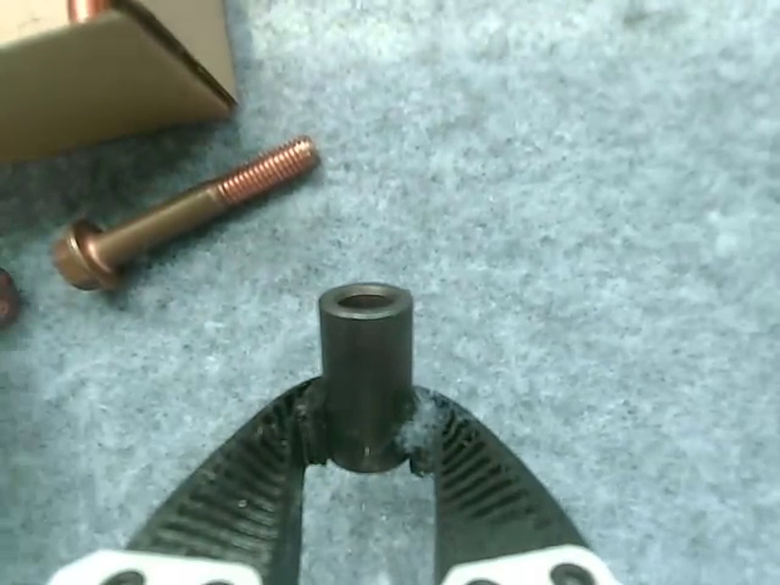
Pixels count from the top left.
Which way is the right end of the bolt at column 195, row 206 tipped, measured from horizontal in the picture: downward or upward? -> upward
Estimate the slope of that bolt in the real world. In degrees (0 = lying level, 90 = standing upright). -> 5 degrees
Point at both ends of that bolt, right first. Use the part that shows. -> column 315, row 147 and column 60, row 273
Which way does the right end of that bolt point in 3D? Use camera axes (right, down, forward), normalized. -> x=0.90, y=-0.44, z=-0.02
